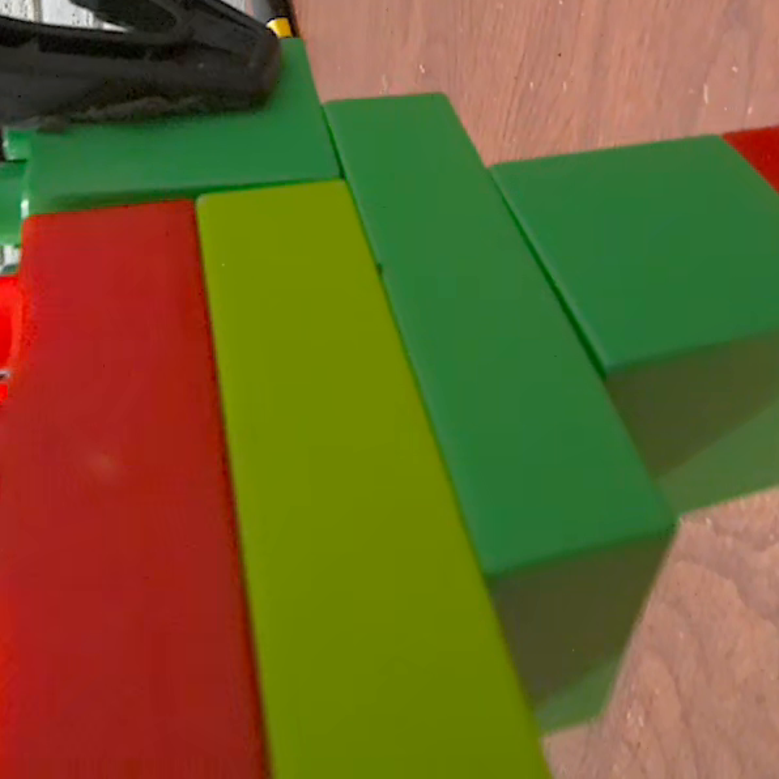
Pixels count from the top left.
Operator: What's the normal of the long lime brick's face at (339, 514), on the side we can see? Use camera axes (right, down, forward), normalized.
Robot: x=0.08, y=-0.64, z=-0.76
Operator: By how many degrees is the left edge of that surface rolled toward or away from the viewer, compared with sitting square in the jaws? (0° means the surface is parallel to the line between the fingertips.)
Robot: 5° toward the viewer
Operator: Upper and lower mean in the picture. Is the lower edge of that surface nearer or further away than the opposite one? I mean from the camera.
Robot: nearer
